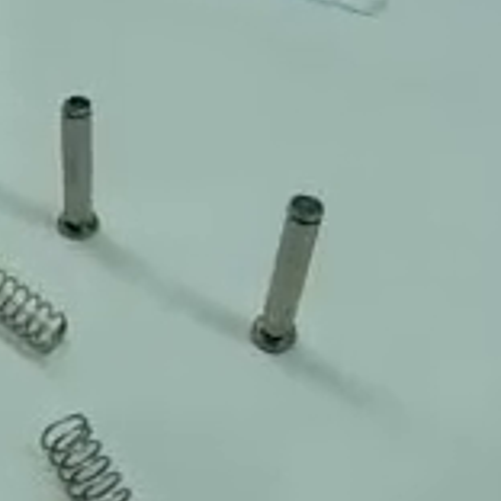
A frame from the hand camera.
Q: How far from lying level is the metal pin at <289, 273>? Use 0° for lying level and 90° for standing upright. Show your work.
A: Ends: lower <268, 351>; upper <307, 195>
Axis, upper to lower (right, down, forward): (-0.15, 0.76, 0.64)
Up: (0.16, -0.75, -0.64)
Result: 89°
